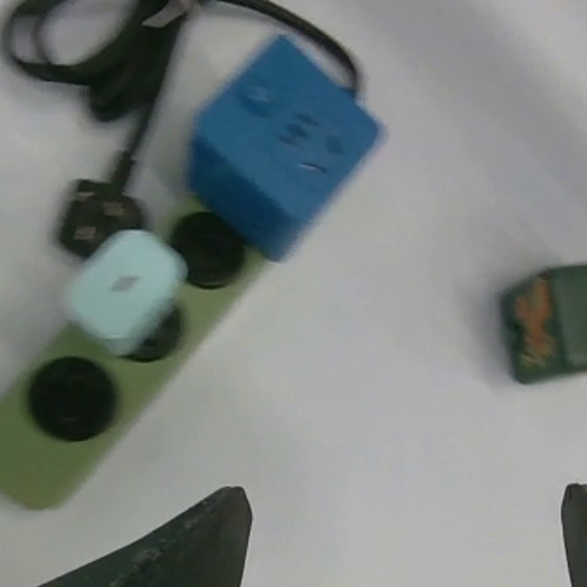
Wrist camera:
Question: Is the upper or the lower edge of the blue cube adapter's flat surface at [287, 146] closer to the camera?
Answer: lower

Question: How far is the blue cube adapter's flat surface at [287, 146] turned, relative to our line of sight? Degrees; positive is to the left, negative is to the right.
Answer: -10

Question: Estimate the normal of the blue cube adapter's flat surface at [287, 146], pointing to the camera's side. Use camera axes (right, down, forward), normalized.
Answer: [0.16, -0.22, -0.96]

